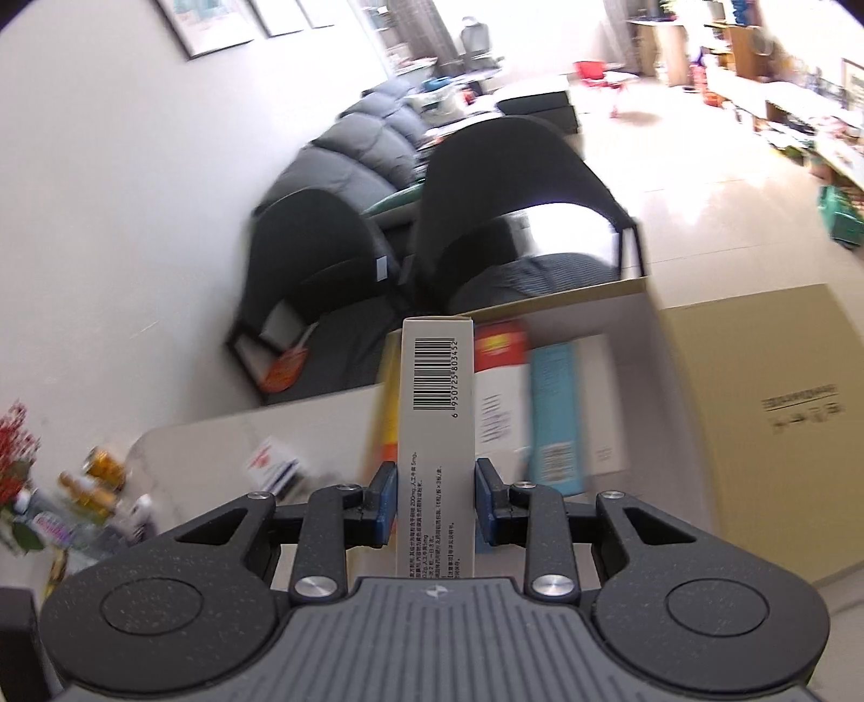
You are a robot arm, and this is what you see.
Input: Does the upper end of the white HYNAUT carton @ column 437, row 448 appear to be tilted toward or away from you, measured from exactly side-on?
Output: Away
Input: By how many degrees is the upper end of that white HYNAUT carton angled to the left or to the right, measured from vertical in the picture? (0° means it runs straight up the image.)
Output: Right by 1°
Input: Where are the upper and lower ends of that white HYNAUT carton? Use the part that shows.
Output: column 438, row 317 and column 436, row 578
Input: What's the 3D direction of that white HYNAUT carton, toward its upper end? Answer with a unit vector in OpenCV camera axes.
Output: [0.01, -0.92, 0.39]
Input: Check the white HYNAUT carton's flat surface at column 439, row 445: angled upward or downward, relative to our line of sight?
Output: Up
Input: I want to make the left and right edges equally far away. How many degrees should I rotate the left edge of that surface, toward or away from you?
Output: Turn it toward me by 1°
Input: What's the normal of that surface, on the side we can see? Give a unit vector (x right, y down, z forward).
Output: [-0.03, -0.39, -0.92]
